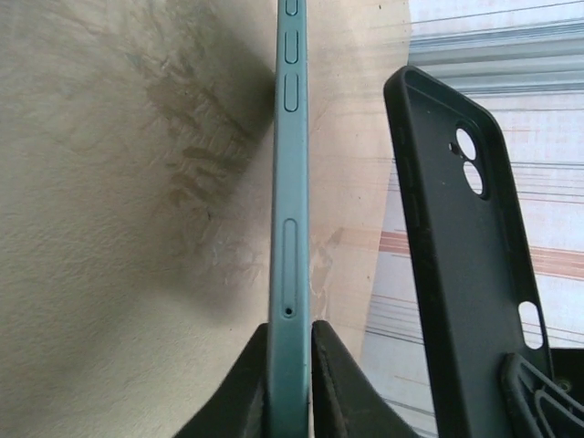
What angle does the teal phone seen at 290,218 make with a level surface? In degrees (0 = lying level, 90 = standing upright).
13 deg
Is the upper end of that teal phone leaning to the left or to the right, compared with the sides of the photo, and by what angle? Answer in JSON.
{"direction": "none", "degrees": 0}
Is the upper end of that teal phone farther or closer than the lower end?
farther
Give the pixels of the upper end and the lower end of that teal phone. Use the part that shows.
290,0 and 290,437
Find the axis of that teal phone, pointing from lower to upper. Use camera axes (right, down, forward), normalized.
(0.00, -0.95, 0.31)
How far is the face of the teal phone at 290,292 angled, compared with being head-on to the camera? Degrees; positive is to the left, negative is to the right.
-5
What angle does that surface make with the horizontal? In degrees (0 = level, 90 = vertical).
63 deg
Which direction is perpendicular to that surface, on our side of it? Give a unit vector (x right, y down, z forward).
(0.08, -0.30, -0.95)
